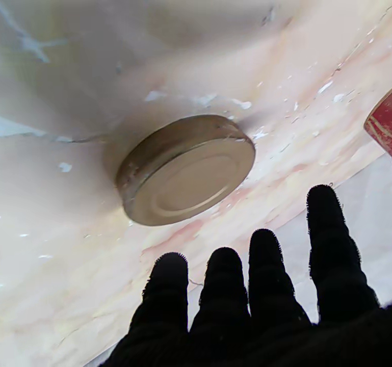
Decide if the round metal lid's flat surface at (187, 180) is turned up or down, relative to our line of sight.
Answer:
down
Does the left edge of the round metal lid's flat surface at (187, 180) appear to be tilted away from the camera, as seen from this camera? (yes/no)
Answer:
no
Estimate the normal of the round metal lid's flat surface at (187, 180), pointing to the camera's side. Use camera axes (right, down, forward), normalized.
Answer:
[0.47, 0.72, -0.50]
